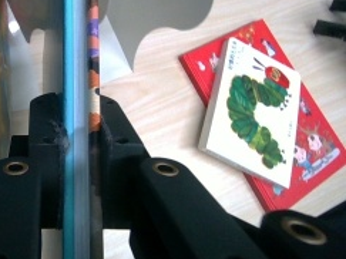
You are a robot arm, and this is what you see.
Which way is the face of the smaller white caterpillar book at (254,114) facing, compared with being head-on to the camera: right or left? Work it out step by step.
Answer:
Normal (right, down, forward): (0.58, -0.21, -0.79)
Result: Right
